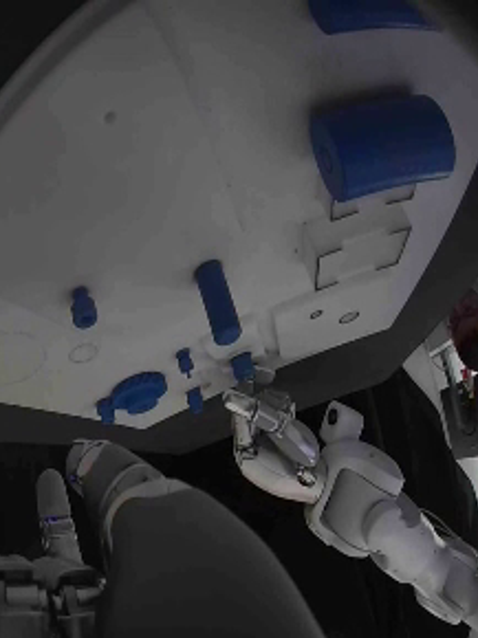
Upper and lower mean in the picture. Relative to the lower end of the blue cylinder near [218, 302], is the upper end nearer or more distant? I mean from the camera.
more distant
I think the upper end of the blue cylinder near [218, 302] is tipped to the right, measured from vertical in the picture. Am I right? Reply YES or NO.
NO
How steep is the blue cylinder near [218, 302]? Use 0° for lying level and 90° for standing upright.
90 degrees
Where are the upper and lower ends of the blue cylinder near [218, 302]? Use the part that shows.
[205, 261] and [231, 343]
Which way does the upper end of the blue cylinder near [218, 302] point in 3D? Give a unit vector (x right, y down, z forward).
x=-0.32, y=-0.87, z=0.37
